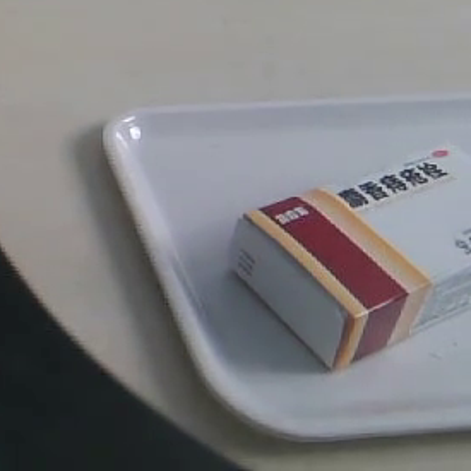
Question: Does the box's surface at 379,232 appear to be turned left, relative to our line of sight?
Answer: No

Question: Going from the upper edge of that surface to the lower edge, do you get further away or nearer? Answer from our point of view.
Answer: Nearer

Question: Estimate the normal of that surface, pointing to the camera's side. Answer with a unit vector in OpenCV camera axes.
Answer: (0.25, -0.71, -0.66)

